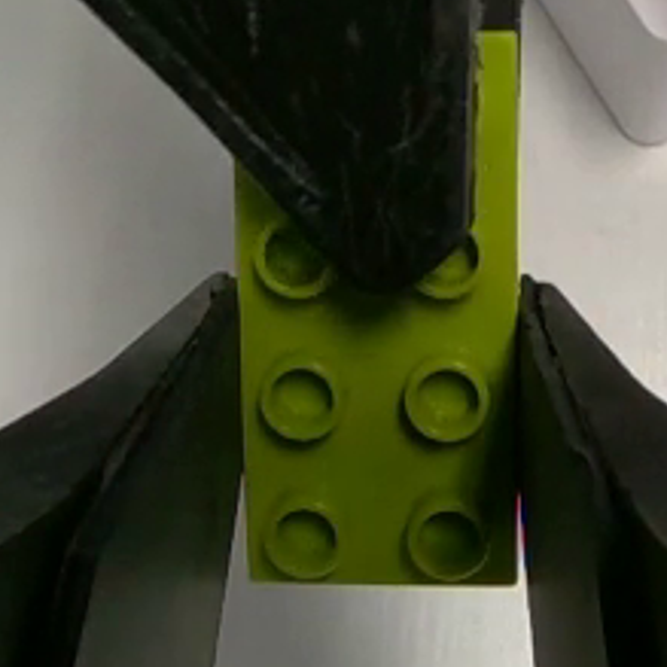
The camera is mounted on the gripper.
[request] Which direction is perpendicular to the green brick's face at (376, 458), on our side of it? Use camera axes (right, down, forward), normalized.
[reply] (-0.08, 0.24, -0.97)
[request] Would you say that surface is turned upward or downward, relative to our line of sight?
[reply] down
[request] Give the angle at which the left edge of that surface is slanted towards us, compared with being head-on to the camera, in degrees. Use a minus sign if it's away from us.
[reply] -3
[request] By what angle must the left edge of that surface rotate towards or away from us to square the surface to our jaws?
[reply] 0 degrees
